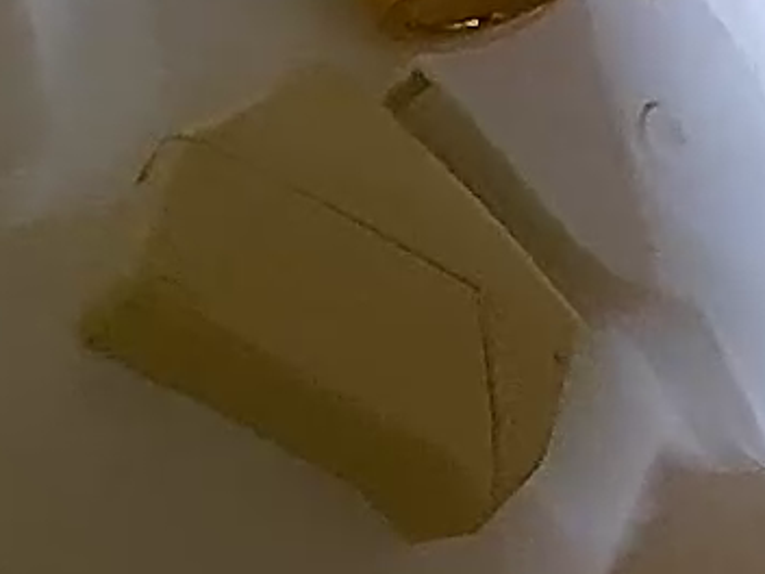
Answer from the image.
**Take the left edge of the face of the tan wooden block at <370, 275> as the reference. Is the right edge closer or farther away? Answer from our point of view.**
Farther away.

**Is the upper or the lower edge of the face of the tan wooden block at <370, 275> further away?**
Upper.

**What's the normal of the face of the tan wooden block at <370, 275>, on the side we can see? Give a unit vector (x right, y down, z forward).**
[0.42, -0.21, -0.88]

